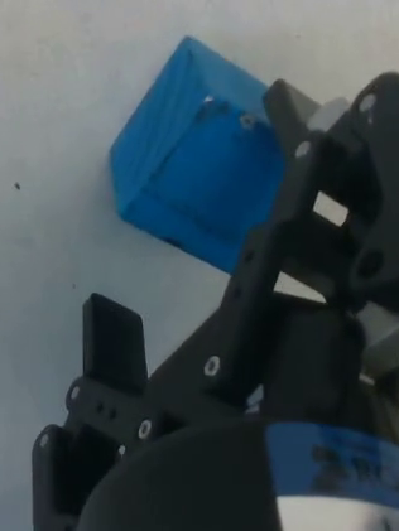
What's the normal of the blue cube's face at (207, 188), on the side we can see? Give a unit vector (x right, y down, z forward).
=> (0.09, 0.56, -0.82)
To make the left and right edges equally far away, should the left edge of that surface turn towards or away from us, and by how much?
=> turn it 7 degrees away from us
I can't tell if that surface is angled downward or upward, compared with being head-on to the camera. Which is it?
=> down
